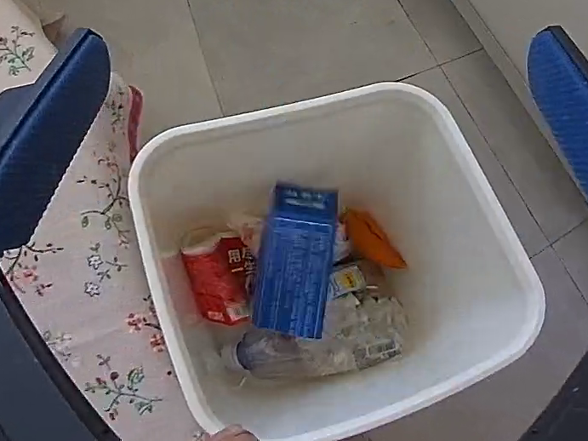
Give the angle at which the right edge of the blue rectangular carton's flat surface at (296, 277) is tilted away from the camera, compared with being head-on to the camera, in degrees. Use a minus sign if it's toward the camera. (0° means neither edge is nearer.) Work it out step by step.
Normal (right, down, forward): [-0.12, 0.00, -0.99]
Result: -7
